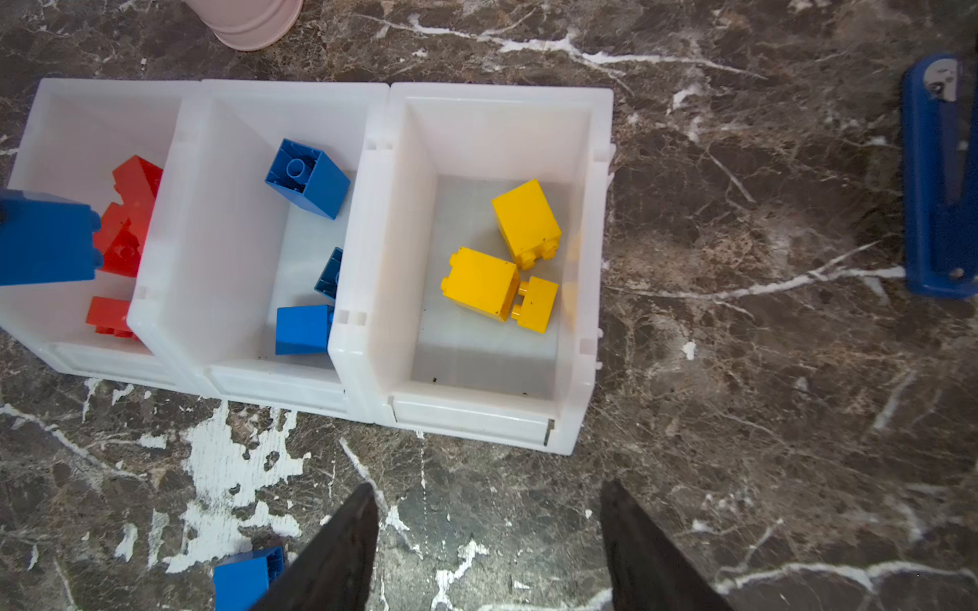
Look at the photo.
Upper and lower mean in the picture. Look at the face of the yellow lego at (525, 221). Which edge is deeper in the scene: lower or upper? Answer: the upper edge
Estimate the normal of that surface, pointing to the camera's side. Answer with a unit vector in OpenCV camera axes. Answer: [-0.11, -0.14, -0.98]
